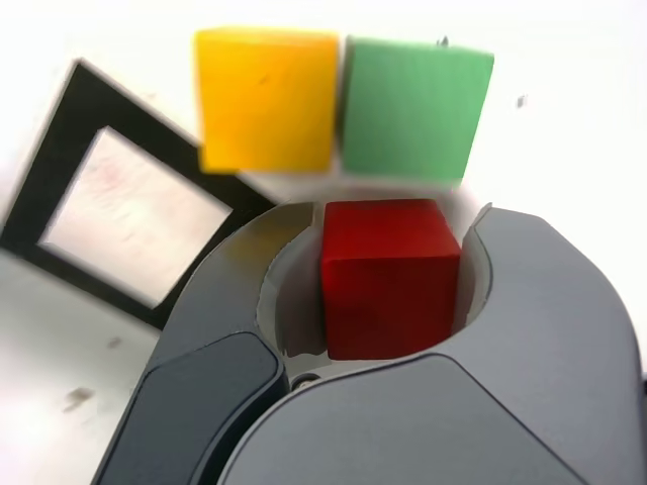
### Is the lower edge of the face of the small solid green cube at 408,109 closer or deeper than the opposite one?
deeper

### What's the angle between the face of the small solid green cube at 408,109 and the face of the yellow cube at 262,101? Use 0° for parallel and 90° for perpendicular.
3°

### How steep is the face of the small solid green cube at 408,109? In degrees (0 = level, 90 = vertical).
2°

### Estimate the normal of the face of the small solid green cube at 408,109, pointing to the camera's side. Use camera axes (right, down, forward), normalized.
[-0.01, 0.48, -0.87]

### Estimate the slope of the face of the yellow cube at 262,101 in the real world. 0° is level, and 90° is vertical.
3°

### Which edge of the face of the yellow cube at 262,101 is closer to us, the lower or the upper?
upper

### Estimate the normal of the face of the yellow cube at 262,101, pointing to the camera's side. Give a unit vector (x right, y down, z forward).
[0.05, 0.47, -0.88]

